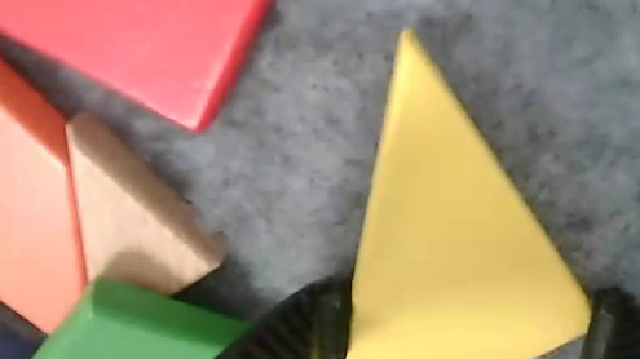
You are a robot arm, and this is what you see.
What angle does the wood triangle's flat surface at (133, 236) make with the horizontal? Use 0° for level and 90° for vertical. 2 deg.
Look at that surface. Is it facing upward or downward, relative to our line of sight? Down.
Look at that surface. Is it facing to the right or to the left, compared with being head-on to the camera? Left.
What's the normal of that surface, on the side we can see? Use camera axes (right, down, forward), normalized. x=-0.20, y=0.51, z=-0.83
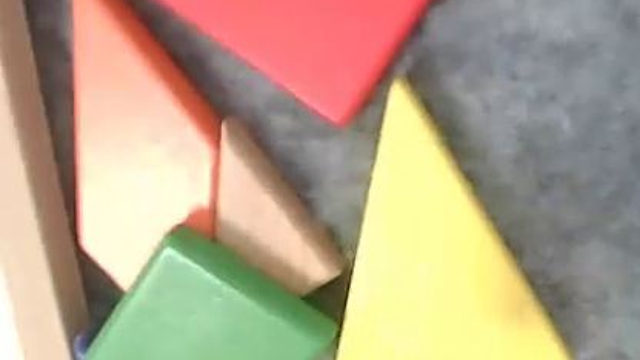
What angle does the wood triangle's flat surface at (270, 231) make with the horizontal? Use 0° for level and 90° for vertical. 1 deg.
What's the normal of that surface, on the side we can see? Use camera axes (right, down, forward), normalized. x=-0.23, y=0.27, z=-0.93
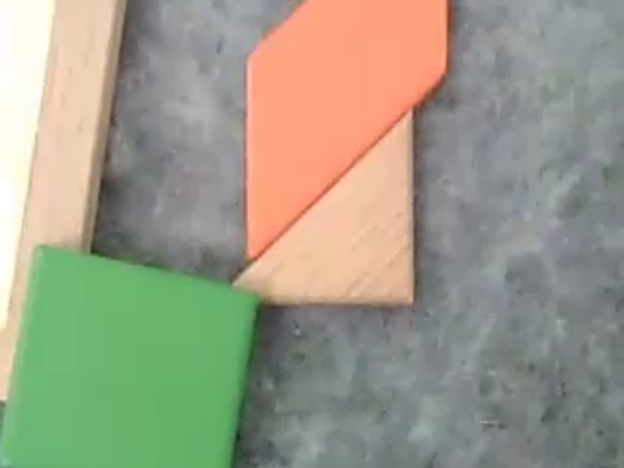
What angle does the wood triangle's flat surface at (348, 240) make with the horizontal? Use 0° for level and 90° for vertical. 3 deg.
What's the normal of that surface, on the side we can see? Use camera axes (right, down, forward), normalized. x=0.08, y=-0.22, z=-0.97
